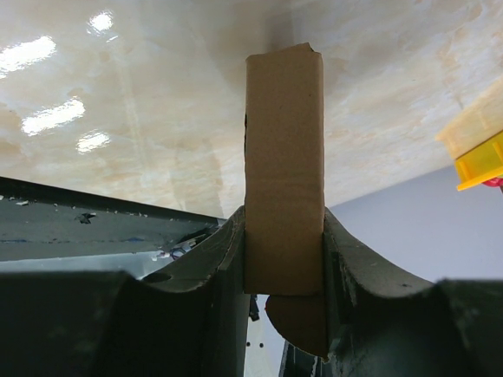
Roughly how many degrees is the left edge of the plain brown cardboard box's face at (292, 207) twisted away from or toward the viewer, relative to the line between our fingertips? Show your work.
Normal (right, down, forward): x=-0.15, y=-0.01, z=-0.99
Line between the fingertips: x=0.99, y=0.00, z=-0.11
Result: Away by 3°
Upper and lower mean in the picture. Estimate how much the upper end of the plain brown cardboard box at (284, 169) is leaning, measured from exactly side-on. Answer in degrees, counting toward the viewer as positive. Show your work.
Ends: upper (284, 43); lower (283, 295)
Axis, lower to upper (right, down, forward): x=0.01, y=-1.00, z=0.01
Result: -4
